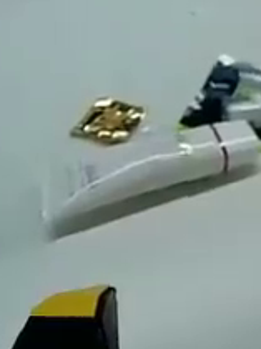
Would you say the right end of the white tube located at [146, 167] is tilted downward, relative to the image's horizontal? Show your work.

Ends: right [257, 134]; left [38, 201]
Result: No

